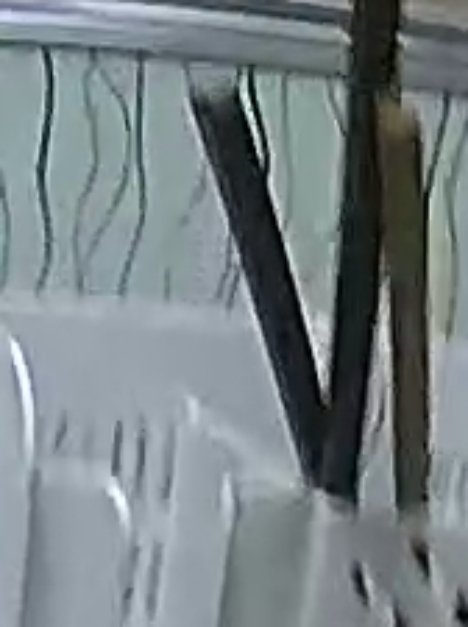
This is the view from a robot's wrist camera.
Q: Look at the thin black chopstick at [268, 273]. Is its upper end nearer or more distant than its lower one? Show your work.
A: Ends: upper [211, 79]; lower [318, 470]
Axis, lower to upper (right, down, forward): x=-0.20, y=-0.78, z=-0.60
Result: Nearer
